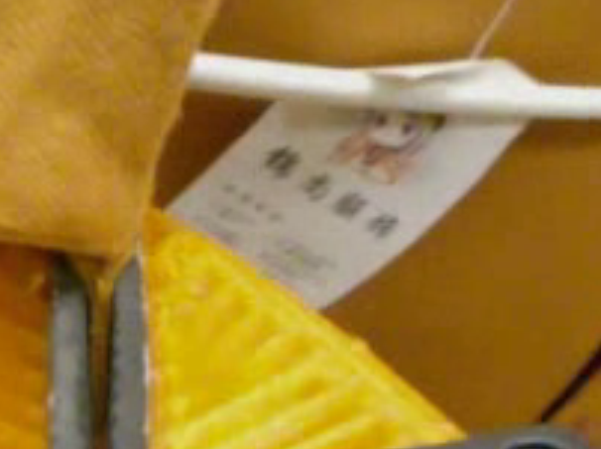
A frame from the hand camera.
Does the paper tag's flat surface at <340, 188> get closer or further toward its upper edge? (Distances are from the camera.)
closer
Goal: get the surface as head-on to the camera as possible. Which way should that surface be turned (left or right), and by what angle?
turn it left by 11 degrees
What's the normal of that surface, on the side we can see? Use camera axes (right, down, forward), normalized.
[0.13, 0.47, -0.87]
